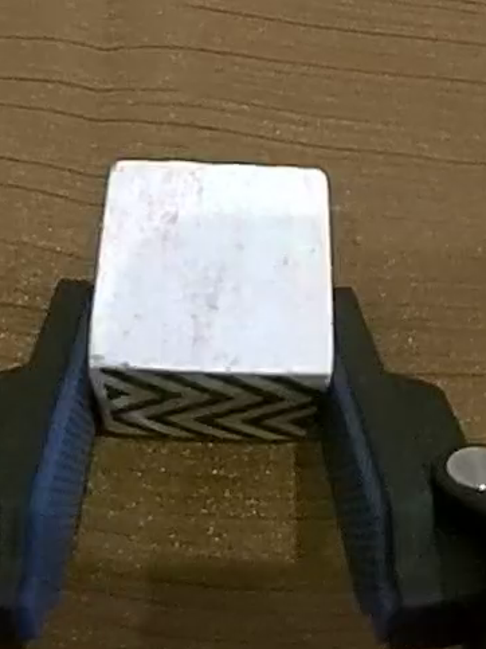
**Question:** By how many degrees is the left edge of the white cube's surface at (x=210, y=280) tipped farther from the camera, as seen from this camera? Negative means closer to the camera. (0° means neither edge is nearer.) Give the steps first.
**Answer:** Normal (right, down, forward): [0.08, -0.35, -0.93]
Result: -3

